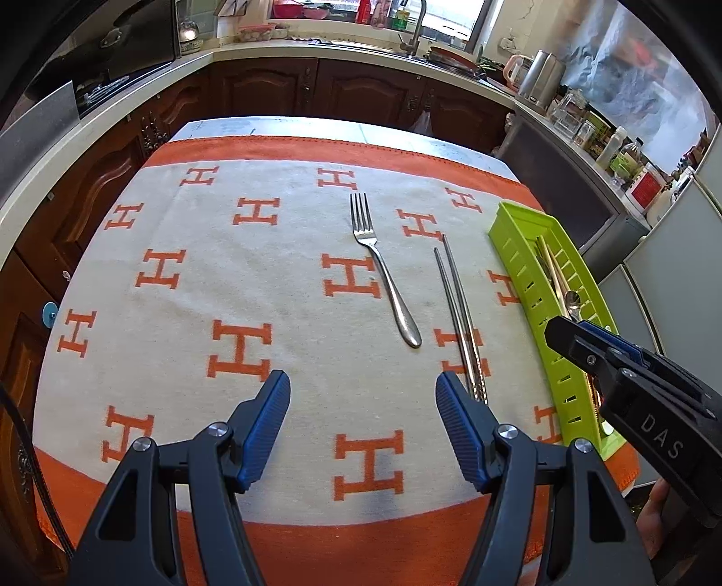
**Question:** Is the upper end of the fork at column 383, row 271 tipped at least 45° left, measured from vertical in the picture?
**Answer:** no

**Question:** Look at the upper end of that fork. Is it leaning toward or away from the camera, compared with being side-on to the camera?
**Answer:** away from the camera

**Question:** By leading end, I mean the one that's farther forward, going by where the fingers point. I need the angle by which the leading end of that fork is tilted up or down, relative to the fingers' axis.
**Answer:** 46° up

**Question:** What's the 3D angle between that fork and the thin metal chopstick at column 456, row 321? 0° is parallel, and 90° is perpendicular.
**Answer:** 13°

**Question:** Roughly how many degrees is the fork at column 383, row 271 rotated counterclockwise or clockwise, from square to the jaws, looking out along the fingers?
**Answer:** 23° counterclockwise

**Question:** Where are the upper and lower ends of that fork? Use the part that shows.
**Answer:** column 348, row 194 and column 416, row 348

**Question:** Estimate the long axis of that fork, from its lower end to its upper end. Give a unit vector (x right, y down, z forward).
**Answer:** [-0.30, -0.82, 0.50]

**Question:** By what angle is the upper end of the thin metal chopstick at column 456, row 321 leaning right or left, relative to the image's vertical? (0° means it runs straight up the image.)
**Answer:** 15° left

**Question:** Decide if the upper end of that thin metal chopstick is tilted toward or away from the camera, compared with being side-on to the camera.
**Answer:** away from the camera

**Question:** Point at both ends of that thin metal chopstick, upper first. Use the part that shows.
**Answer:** column 434, row 247 and column 474, row 396

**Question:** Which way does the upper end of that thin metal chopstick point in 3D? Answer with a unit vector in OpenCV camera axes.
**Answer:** [-0.08, -0.83, 0.56]

